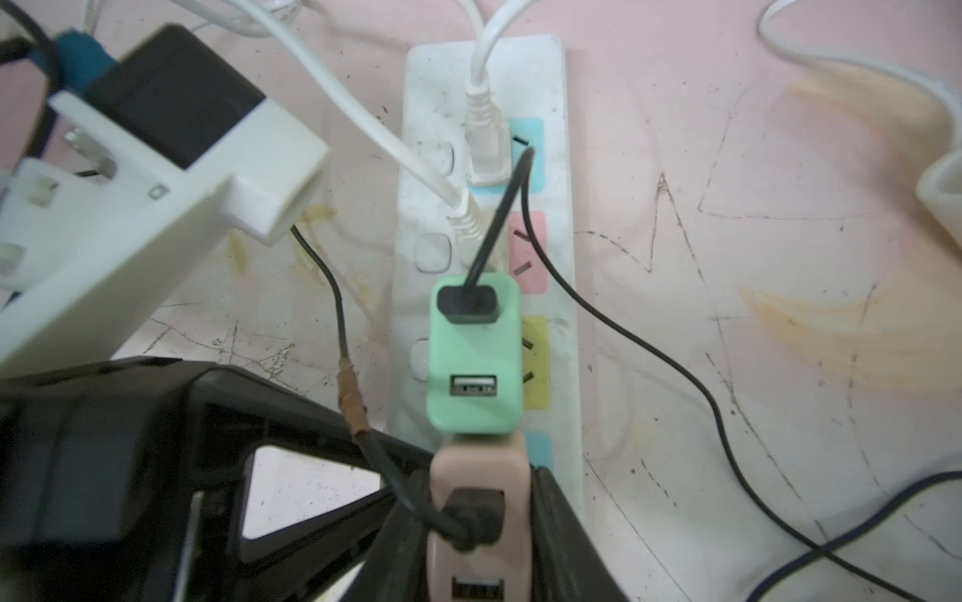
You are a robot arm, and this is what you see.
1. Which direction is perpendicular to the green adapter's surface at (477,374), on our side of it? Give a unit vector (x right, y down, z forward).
(-0.06, -0.20, -0.98)
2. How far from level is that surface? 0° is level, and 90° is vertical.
2 deg
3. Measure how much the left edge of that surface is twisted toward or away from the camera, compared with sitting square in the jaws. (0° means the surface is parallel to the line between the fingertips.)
Away by 4 deg
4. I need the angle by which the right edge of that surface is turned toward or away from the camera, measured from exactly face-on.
Toward by 4 deg
